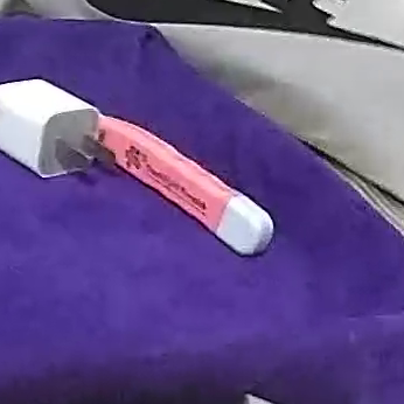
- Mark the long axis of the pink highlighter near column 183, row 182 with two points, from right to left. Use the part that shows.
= column 268, row 245 and column 94, row 124
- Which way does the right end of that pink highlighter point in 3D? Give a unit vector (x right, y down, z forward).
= x=0.72, y=0.51, z=-0.47
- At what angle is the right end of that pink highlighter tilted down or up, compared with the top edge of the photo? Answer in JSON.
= {"direction": "down", "degrees": 35}
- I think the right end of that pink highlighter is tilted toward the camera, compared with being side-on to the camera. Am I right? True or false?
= true
